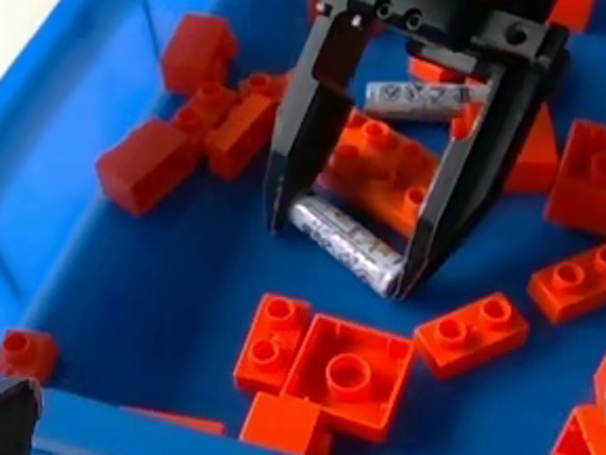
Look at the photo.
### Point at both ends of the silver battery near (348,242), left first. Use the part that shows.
(296,201) and (400,283)

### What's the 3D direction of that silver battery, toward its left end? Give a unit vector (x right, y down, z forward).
[-0.69, -0.55, 0.47]

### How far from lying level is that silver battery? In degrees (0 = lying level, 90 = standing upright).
0°.

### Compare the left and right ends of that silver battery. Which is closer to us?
The right end.

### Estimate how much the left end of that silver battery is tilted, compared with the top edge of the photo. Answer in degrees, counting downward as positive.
-38

